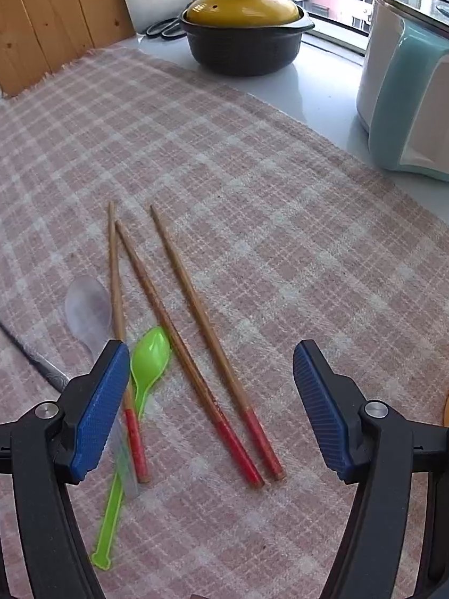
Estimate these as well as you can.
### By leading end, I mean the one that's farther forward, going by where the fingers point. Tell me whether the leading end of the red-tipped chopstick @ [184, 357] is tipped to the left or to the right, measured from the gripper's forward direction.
to the left

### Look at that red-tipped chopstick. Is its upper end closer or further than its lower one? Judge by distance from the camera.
further

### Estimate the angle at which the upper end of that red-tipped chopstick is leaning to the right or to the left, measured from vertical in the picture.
to the left by 28 deg

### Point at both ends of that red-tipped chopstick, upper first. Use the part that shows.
[117, 221] and [260, 487]

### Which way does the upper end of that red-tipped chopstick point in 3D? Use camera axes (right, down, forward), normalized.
(-0.49, -0.78, 0.39)

